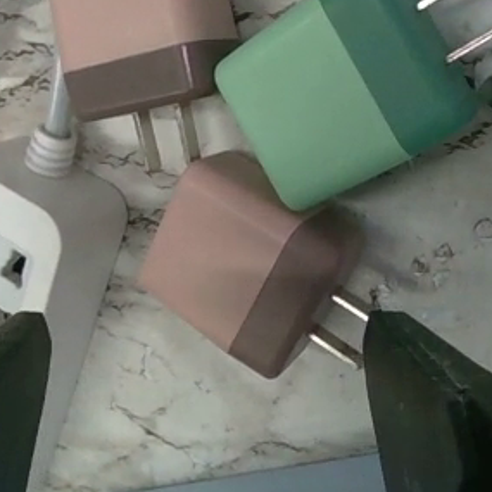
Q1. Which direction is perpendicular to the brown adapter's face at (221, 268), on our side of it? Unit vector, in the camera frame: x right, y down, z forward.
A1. [-0.47, 0.22, -0.86]

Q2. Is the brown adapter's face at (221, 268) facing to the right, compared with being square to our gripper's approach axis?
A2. No.

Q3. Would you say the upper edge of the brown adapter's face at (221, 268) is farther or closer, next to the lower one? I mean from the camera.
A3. Closer.

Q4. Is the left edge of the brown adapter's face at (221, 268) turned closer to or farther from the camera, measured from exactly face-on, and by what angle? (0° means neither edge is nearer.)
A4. Farther from the camera by 31 degrees.

